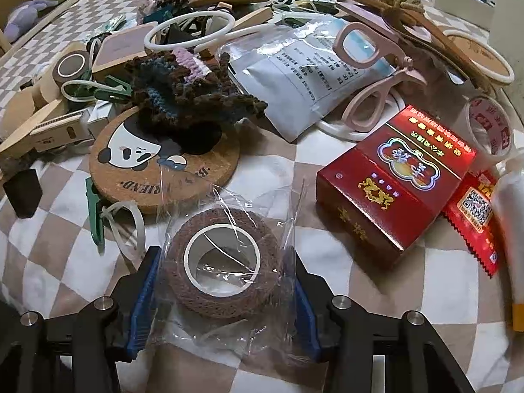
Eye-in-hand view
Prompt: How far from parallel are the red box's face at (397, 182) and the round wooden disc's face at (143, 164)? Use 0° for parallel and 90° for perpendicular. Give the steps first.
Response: Normal (right, down, forward): x=-0.14, y=-0.56, z=-0.82
Other normal: x=0.12, y=-0.53, z=-0.84
Result: 15 degrees.

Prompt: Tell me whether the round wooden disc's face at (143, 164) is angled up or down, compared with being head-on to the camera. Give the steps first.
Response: Normal (right, down, forward): x=0.12, y=-0.53, z=-0.84
Result: Up.

